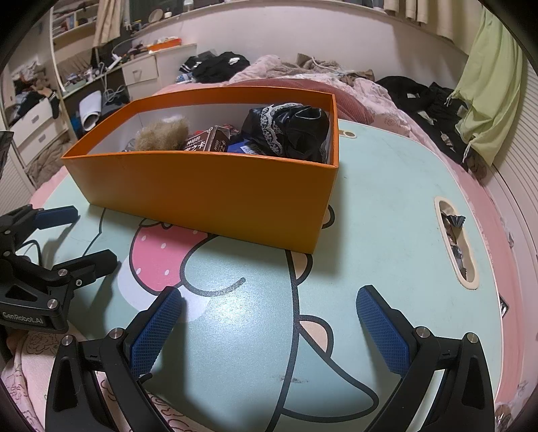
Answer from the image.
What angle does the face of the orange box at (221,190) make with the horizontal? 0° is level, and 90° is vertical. 87 degrees
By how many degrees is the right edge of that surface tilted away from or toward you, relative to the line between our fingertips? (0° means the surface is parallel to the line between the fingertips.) toward me by 14 degrees
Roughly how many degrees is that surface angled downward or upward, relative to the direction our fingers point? downward by 35 degrees
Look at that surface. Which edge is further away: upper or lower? the lower edge
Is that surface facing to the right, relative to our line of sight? no
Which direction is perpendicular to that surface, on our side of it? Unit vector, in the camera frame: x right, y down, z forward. [-0.24, 0.70, -0.67]
